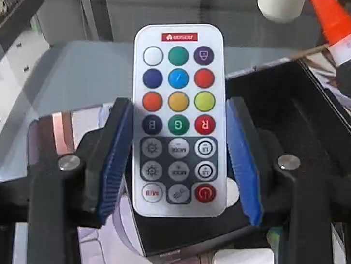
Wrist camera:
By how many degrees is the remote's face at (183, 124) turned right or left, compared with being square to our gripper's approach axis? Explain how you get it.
Normal (right, down, forward): x=-0.04, y=0.01, z=-1.00
Fingers: x=0.00, y=-0.58, z=0.82
Result: 2° left.
